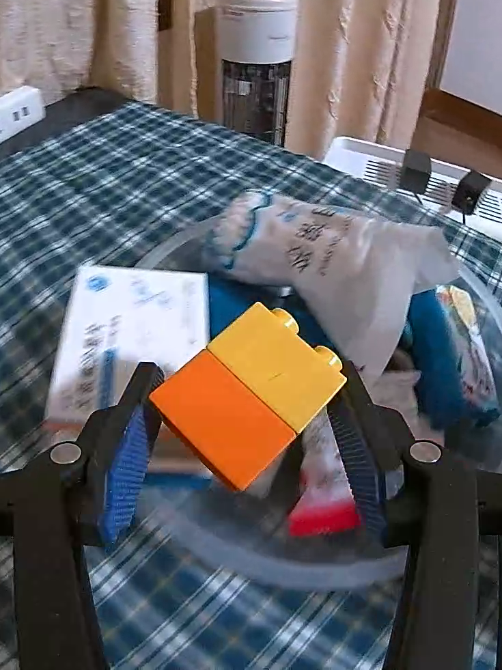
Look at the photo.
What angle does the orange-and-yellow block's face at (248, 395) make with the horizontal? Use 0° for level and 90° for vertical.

11 deg

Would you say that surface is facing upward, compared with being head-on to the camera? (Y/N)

Y

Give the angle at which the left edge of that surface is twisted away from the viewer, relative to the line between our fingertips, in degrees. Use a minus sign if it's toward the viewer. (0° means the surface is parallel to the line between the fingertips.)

-3

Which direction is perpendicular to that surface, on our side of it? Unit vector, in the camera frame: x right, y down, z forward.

x=0.07, y=-0.42, z=-0.91

